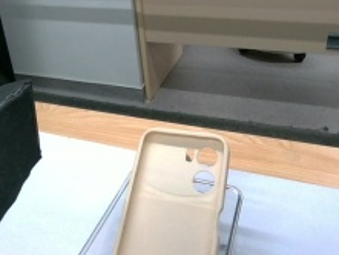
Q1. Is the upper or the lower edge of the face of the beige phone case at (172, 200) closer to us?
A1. The lower edge

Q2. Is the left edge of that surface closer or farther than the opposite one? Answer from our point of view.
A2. Farther

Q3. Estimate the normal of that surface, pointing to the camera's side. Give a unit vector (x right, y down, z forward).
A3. [-0.16, -0.40, -0.90]

